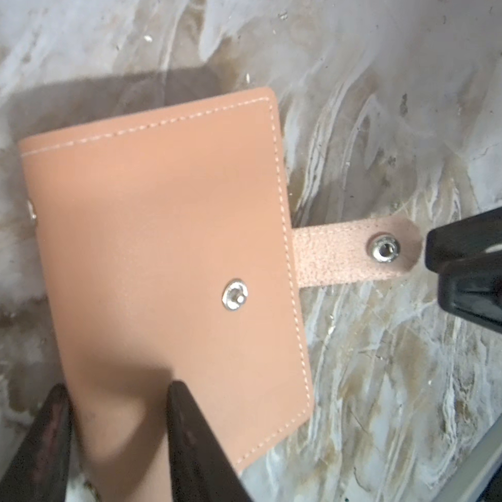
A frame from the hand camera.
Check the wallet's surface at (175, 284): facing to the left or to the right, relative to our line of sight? right
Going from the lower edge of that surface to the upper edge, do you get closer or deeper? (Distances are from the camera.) closer
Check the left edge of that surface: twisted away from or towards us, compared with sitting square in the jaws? towards
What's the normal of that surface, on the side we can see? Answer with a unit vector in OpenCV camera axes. x=0.71, y=0.13, z=-0.70
